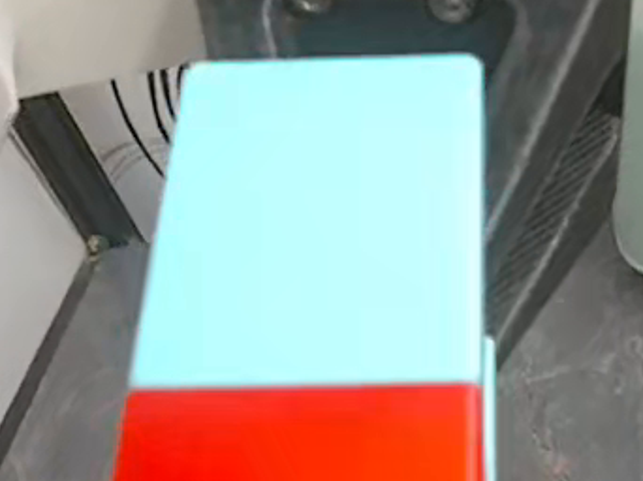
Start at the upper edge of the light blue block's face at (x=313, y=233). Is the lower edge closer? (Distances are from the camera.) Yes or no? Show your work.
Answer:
Normal (right, down, forward): [-0.18, -0.60, -0.78]
Result: Yes.
